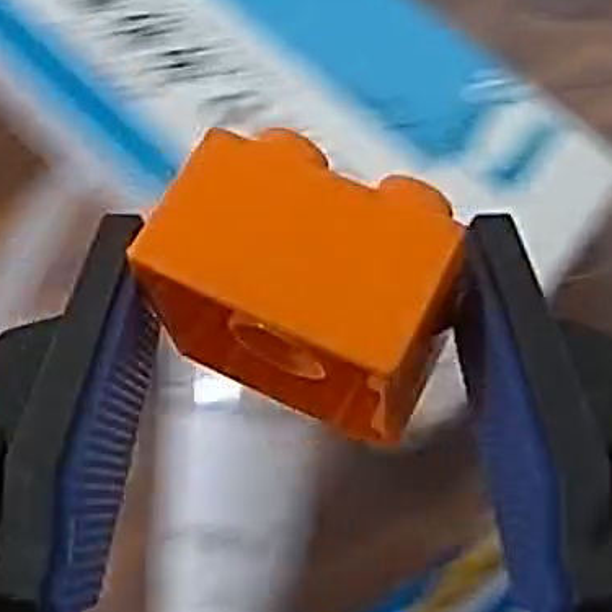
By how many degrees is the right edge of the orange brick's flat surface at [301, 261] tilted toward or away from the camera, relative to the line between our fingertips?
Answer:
4° toward the camera.
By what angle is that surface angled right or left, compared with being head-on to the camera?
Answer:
4° left.
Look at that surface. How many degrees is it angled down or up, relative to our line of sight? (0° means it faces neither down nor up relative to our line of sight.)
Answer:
26° up.
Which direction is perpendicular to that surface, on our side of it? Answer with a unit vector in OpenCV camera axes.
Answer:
[-0.05, -0.40, -0.92]
